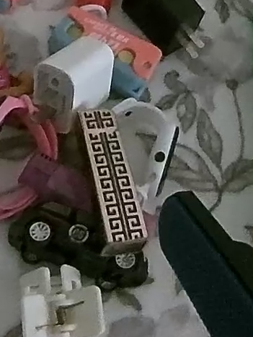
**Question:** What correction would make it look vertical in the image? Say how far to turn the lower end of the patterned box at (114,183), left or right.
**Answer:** turn it 13° left

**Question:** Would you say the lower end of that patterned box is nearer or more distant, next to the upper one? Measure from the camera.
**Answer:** nearer

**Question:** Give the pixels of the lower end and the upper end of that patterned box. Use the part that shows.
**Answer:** (130,258) and (95,108)

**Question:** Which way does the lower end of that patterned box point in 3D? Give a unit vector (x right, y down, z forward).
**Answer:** [0.23, 0.83, -0.50]

